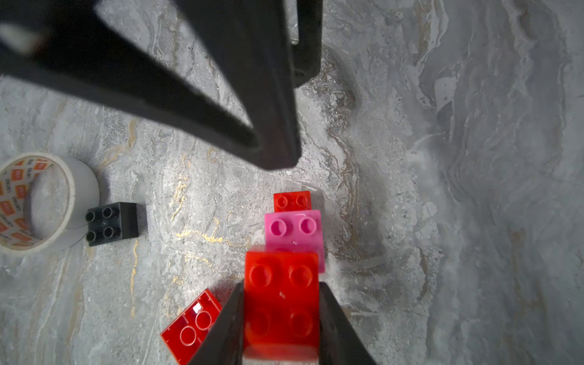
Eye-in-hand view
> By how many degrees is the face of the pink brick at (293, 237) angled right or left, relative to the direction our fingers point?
left by 3 degrees
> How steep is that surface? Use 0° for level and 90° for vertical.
4 degrees
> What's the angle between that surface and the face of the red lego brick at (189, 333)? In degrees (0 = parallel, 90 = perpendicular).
7 degrees
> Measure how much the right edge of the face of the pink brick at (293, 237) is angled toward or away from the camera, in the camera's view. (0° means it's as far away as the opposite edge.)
0 degrees
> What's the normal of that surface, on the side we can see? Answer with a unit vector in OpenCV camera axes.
x=-0.01, y=-0.07, z=-1.00
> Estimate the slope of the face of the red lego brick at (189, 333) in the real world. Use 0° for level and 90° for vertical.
7 degrees
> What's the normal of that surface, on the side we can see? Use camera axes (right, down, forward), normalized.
x=0.10, y=-0.14, z=-0.98
